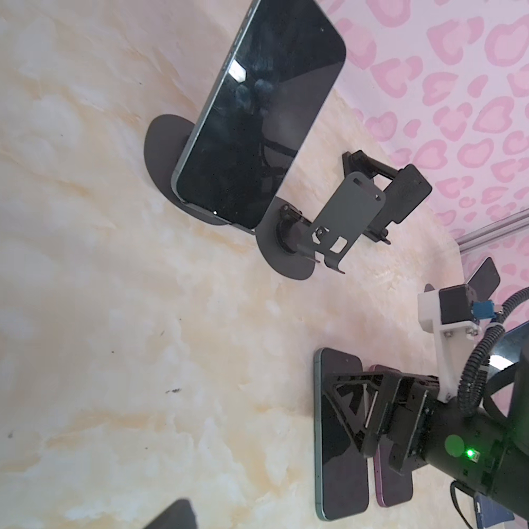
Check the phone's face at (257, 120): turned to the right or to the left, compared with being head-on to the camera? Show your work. Normal (right, down, forward): [0.46, 0.46, -0.76]
Result: to the right
